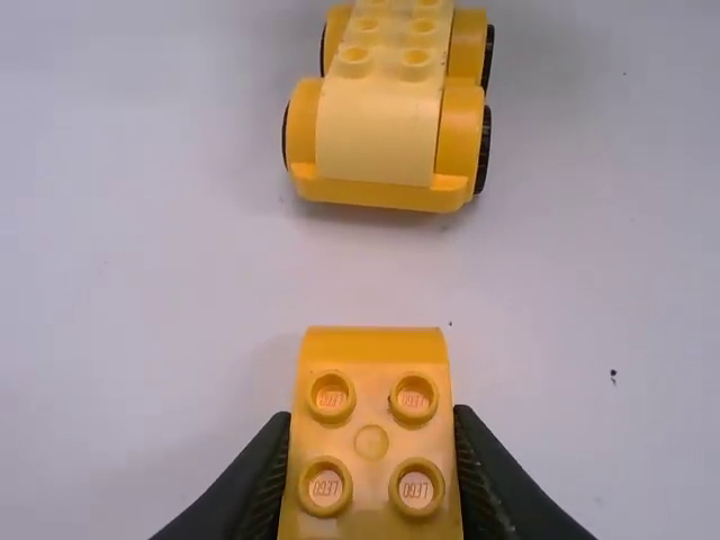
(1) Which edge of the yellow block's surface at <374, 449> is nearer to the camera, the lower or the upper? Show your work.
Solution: Normal (right, down, forward): (-0.03, -0.56, -0.83)
Result: the lower edge
